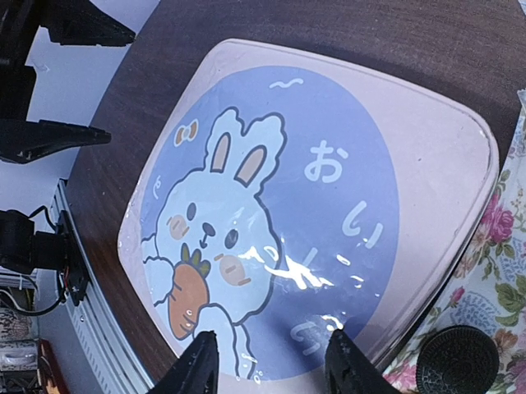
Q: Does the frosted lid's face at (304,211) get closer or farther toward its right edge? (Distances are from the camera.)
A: closer
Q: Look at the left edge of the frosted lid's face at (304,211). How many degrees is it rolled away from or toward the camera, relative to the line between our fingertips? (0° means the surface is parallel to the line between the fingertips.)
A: 34° away
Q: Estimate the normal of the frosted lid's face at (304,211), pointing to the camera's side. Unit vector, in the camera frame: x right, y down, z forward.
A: x=-0.58, y=-0.19, z=-0.79
